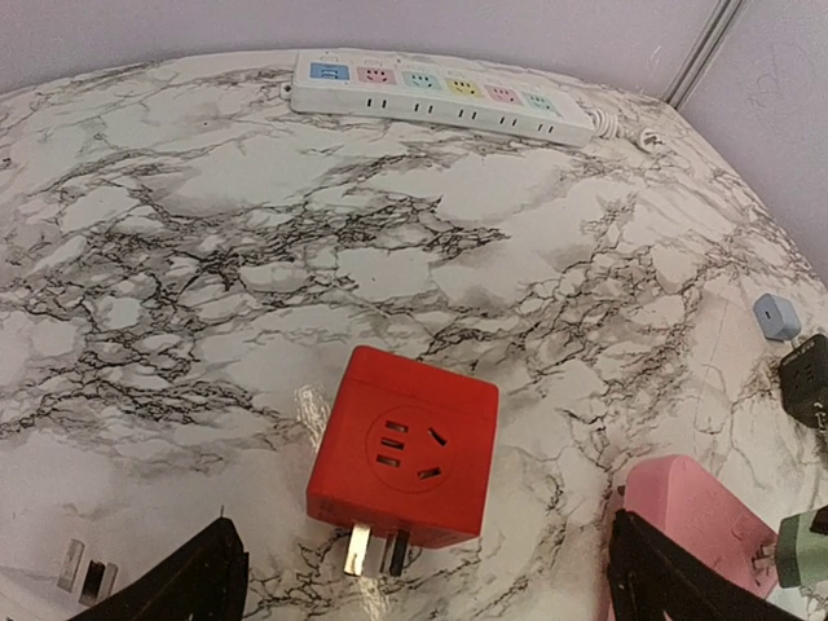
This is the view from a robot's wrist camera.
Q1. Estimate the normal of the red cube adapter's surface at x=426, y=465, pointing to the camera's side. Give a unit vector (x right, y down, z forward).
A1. (0.23, -0.56, -0.80)

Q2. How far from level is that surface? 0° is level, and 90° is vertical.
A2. 0 degrees

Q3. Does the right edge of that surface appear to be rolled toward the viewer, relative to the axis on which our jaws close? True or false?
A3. false

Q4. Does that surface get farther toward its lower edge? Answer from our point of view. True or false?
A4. false

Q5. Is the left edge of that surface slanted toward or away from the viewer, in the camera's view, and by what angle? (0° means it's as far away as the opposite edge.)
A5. toward the viewer by 15 degrees

